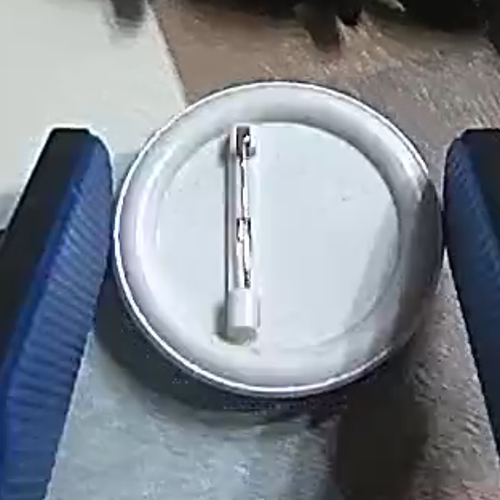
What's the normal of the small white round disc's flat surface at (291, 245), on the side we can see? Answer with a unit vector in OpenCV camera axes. [-0.04, -0.20, -0.98]
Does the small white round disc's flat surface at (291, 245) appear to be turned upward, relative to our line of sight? Yes
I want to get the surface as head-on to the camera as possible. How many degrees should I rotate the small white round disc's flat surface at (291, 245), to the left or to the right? 0 degrees
